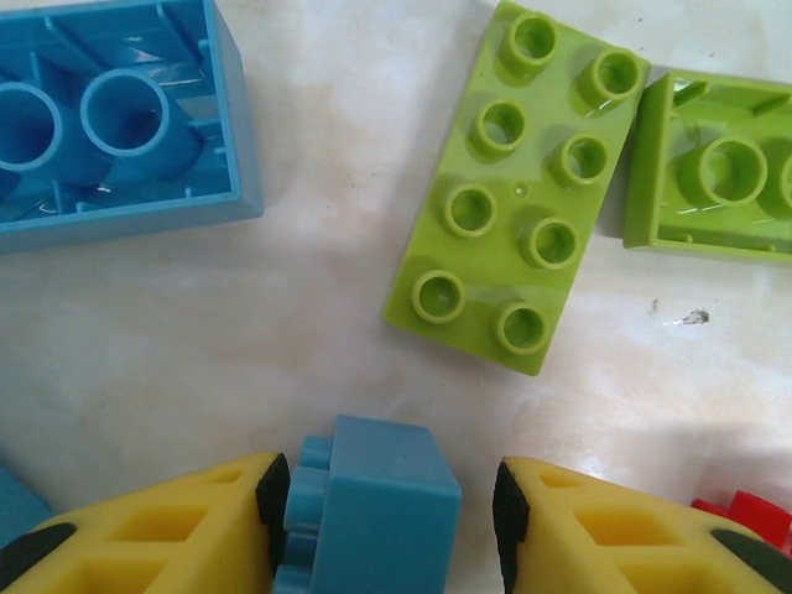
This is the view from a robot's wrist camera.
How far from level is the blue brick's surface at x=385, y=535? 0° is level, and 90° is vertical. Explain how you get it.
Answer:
Normal (right, down, forward): x=0.03, y=0.03, z=-1.00
Up: x=0.08, y=0.02, z=-1.00
Result: 3 deg
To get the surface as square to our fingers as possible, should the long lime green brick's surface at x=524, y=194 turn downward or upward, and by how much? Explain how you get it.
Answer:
Normal (right, down, forward): x=0.04, y=0.01, z=-1.00
Fingers: x=-0.01, y=-0.43, z=0.90
Result: Turn it downward by 25 deg
